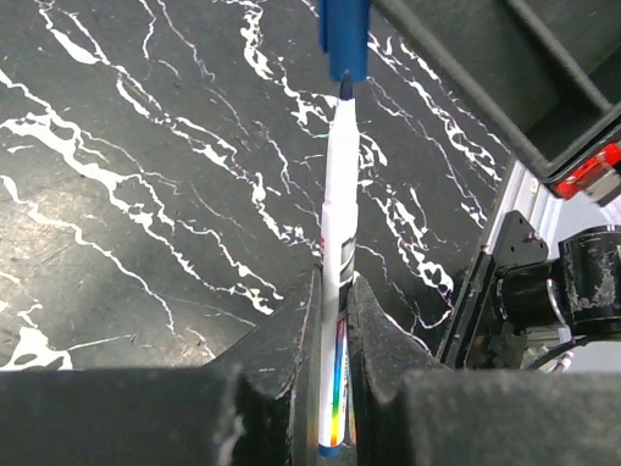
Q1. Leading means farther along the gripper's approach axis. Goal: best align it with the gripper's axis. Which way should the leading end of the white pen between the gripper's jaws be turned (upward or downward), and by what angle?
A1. turn it 58° downward

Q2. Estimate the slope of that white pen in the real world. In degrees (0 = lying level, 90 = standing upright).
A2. 30°

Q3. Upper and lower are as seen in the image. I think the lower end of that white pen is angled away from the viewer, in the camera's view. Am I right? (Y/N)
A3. Y

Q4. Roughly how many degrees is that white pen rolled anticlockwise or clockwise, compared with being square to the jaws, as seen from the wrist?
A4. 2° clockwise

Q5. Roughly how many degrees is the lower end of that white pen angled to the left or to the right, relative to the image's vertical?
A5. 2° to the left

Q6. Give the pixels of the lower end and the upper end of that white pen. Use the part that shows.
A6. (x=330, y=455) and (x=345, y=74)

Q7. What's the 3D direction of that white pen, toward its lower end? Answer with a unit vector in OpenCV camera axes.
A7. x=-0.02, y=0.95, z=0.32

